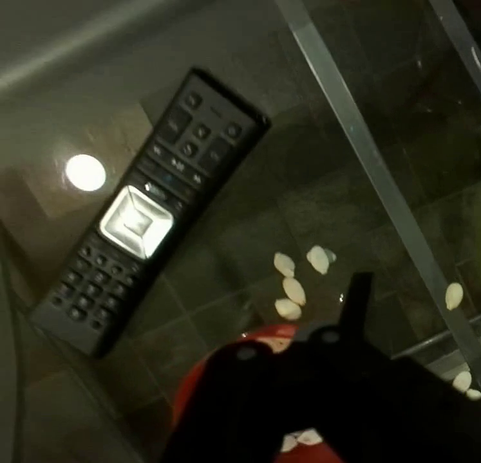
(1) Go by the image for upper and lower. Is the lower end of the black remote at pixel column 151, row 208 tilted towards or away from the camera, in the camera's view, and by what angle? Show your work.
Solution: Ends: lower column 66, row 346; upper column 226, row 86
Axis, upper to lower (right, down, forward): (-0.49, 0.81, 0.33)
Result: 23° away from the camera.
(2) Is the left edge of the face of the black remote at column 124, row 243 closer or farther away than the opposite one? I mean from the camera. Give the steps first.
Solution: Normal (right, down, forward): (-0.29, 0.22, -0.93)
Result: Farther away.
